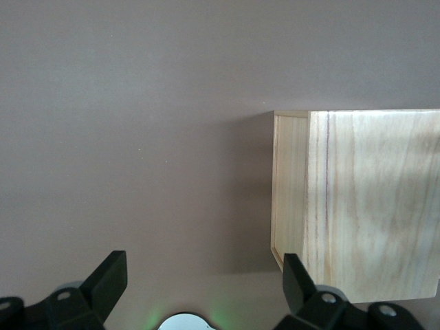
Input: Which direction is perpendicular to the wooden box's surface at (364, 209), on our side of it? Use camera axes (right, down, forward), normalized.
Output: [0.06, 0.20, -0.98]
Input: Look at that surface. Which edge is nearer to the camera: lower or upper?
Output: The upper edge.
